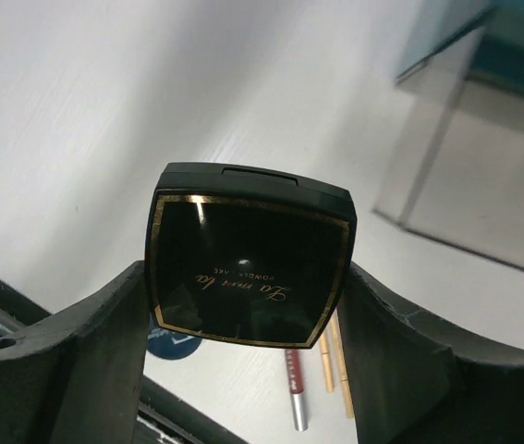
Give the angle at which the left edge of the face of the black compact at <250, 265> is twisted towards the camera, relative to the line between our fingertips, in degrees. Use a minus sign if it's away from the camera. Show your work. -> Normal (right, down, forward): (0.00, 0.49, -0.87)
Line between the fingertips: (1.00, 0.00, 0.03)
Result: -1
